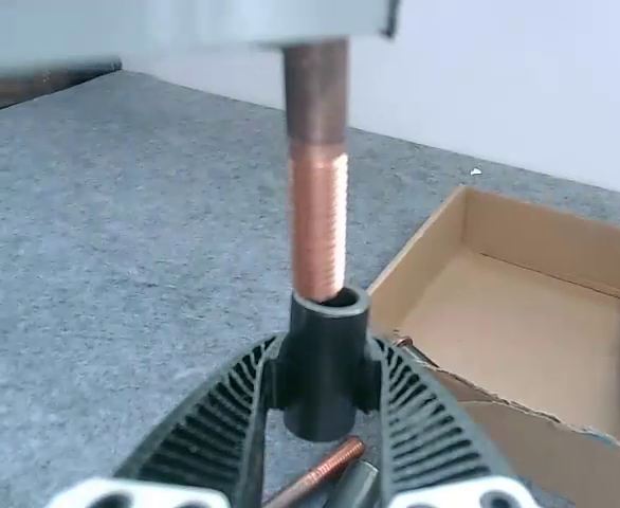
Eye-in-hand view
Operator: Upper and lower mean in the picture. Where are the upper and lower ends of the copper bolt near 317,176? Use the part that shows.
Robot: 314,39 and 319,301
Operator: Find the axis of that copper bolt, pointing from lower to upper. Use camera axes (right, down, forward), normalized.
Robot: [-0.02, -0.82, -0.57]
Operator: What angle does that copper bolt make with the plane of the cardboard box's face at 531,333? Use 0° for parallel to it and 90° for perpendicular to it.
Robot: 87 degrees
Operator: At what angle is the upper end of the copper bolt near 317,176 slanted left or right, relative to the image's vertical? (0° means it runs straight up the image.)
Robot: 1 degree left
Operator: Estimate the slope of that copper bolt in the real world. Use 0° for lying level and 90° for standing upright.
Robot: 87 degrees
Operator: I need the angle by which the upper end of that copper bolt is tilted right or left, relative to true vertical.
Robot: 2 degrees right
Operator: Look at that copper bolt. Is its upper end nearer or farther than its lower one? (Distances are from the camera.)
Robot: nearer
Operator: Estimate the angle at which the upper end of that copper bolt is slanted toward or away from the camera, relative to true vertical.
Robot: 1 degree away from the camera
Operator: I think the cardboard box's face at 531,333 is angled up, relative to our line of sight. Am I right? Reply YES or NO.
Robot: YES
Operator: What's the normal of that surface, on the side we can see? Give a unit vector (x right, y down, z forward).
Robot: [-0.05, -0.79, -0.61]
